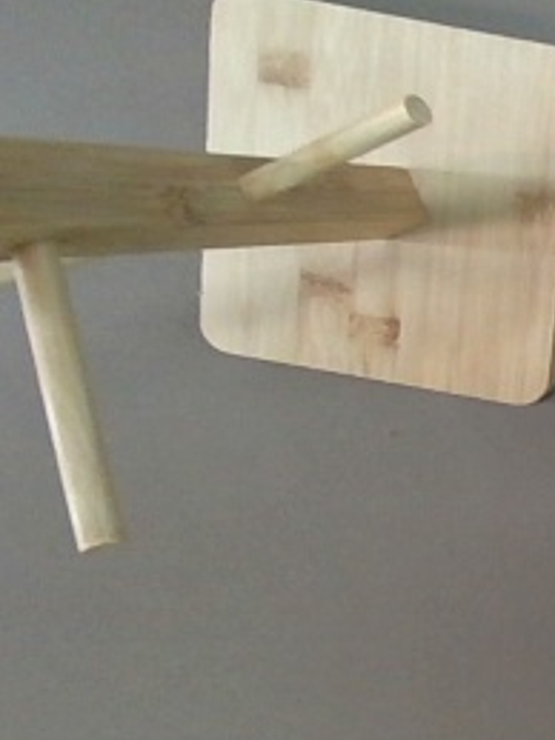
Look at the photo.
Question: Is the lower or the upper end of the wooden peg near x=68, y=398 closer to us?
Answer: lower

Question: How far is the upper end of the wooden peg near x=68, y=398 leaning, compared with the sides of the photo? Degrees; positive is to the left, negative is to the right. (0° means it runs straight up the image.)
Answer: 13

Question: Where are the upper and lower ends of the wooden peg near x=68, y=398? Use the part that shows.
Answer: x=31, y=244 and x=103, y=547

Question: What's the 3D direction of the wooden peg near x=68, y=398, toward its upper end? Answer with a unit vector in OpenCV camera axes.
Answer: x=-0.18, y=-0.96, z=0.20

